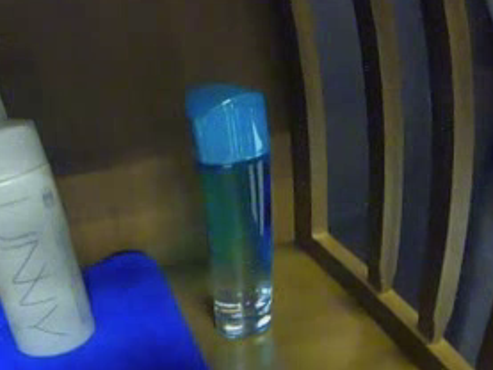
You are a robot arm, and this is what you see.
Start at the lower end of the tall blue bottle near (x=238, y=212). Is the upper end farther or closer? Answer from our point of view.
closer
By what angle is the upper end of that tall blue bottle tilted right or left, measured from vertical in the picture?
2 degrees left
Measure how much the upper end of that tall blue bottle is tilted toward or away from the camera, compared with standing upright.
1 degree toward the camera
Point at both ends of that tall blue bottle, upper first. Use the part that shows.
(x=229, y=86) and (x=238, y=339)
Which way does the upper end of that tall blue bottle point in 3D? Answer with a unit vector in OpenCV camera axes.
[-0.01, -0.92, -0.40]
